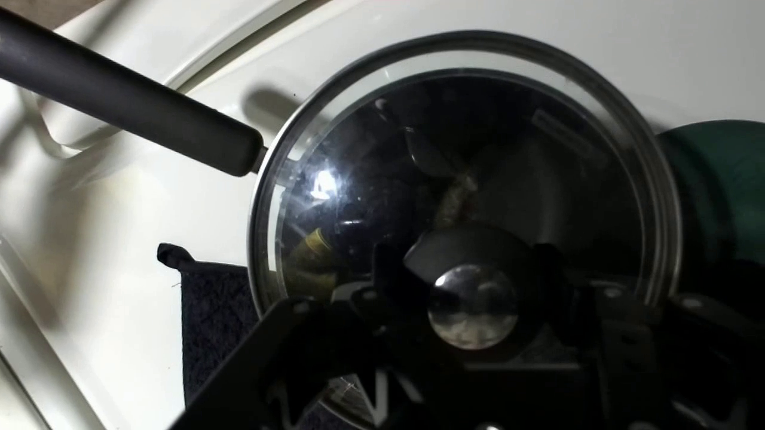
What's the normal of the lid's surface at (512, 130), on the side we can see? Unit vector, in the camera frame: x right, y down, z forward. [-0.05, 0.17, -0.98]
